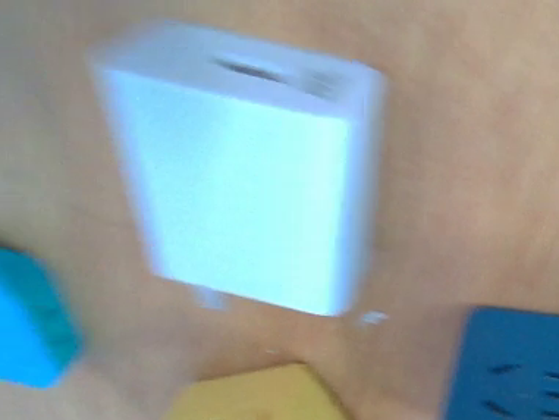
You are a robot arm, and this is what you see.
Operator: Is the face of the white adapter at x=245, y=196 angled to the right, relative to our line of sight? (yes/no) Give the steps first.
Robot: Normal (right, down, forward): [-0.39, 0.51, -0.76]
Result: No
